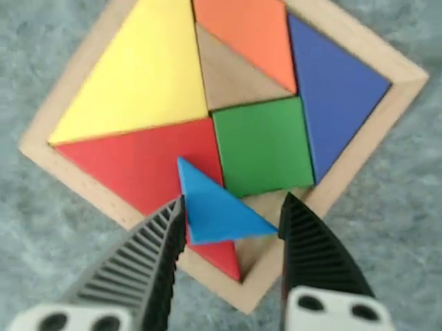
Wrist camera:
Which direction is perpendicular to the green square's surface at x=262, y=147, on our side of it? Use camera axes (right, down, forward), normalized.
(-0.02, 0.14, -0.99)

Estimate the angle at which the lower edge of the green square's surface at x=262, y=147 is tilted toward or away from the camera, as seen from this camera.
Away from the camera by 5°

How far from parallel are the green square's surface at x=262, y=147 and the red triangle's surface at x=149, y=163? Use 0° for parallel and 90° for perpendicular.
0°

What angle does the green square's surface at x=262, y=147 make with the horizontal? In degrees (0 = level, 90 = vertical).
2°

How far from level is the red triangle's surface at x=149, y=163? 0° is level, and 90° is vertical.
2°

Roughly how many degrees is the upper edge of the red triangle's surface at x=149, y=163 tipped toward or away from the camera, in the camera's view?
Toward the camera by 8°

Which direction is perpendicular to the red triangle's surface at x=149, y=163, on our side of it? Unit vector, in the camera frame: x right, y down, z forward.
(-0.02, 0.14, -0.99)

